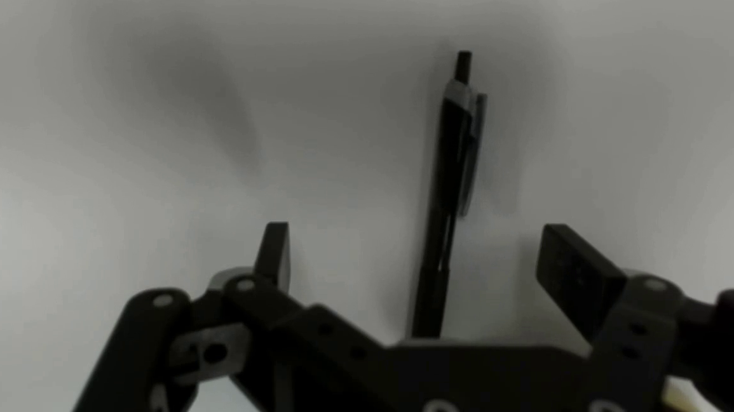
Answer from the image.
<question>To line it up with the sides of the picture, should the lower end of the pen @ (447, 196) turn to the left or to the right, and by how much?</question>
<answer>Turn it to the right by 10°</answer>
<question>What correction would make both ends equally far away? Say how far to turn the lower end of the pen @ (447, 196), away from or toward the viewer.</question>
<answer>Turn it toward the viewer by 19°</answer>
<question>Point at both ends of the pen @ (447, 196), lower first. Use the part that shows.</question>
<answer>(423, 339) and (472, 52)</answer>
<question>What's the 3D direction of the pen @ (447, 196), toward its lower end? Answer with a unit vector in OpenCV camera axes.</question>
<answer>(-0.11, 0.93, 0.35)</answer>
